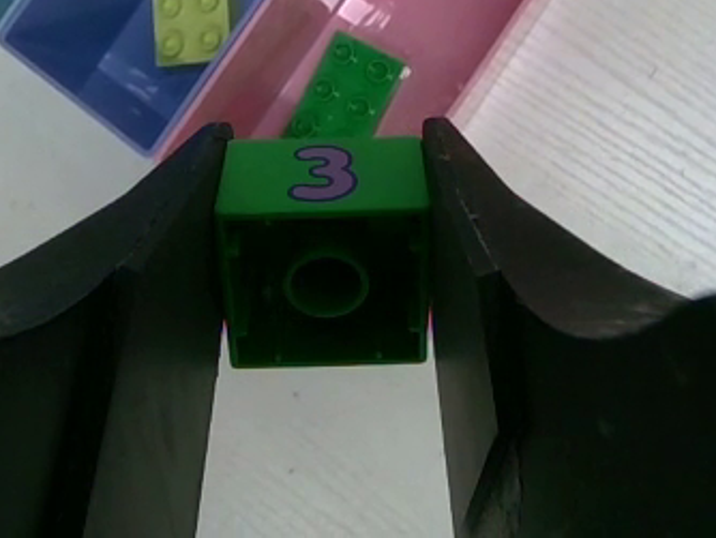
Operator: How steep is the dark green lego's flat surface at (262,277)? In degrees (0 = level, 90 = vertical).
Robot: 30°.
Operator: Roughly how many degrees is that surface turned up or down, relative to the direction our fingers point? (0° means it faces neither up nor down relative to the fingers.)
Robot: Up by 33°.
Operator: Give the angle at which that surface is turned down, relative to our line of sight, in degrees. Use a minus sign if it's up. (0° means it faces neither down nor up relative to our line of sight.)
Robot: 33
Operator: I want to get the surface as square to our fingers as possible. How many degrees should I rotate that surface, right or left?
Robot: Turn it left by 3°.
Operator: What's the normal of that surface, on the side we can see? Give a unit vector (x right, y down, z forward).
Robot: x=0.04, y=0.54, z=-0.84
